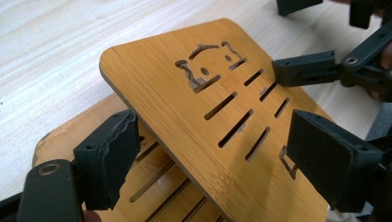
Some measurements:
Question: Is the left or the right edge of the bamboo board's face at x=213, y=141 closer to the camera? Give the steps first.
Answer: Normal (right, down, forward): (0.40, -0.45, -0.80)
Result: left

